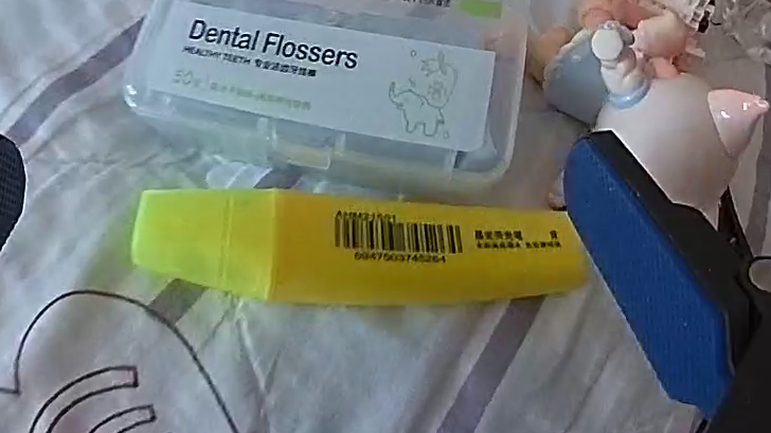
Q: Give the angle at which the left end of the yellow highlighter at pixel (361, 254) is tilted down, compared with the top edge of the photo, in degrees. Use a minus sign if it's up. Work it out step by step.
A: Ends: left (131, 228); right (591, 255)
Result: -3
